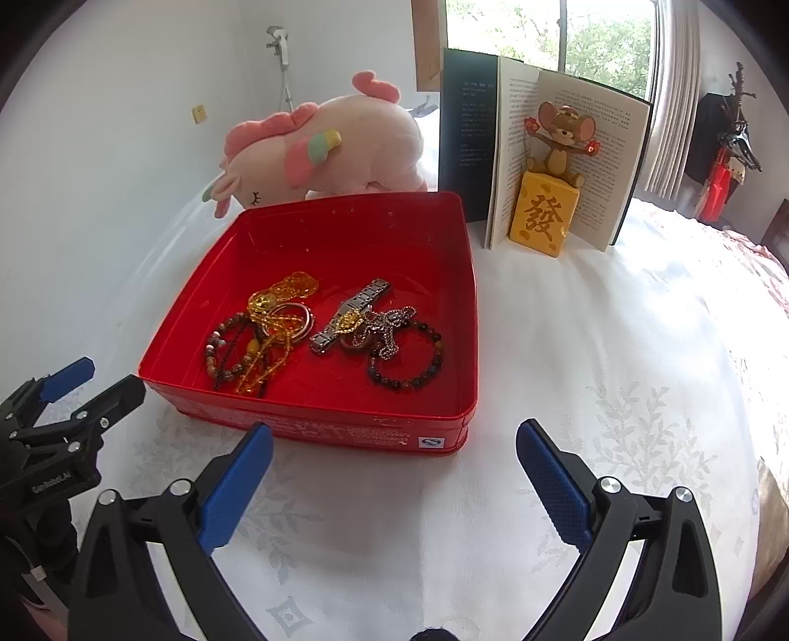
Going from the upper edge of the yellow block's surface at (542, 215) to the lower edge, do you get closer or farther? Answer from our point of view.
farther
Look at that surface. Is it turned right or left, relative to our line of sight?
left
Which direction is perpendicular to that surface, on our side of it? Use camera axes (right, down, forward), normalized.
(-0.52, 0.61, -0.60)
